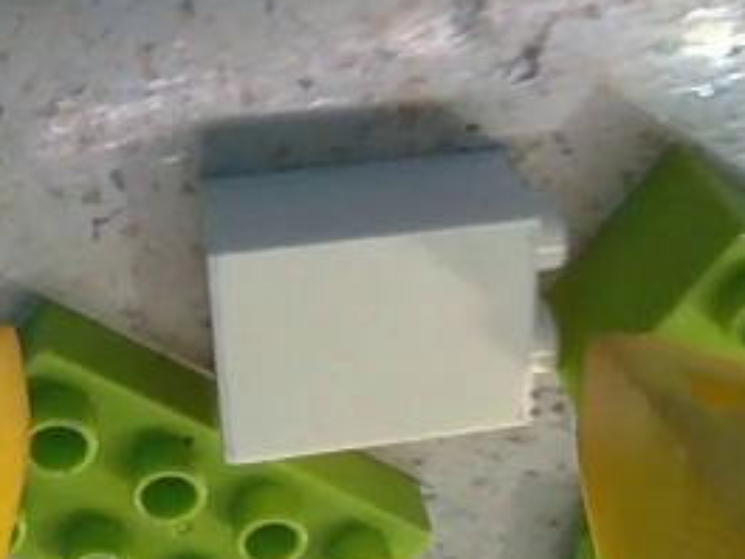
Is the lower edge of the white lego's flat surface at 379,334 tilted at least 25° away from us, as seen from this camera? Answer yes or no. yes
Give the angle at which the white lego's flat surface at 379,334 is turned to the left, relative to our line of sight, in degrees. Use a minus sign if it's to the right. -15
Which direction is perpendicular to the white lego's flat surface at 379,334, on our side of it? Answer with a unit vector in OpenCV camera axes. (0.20, 0.60, -0.78)
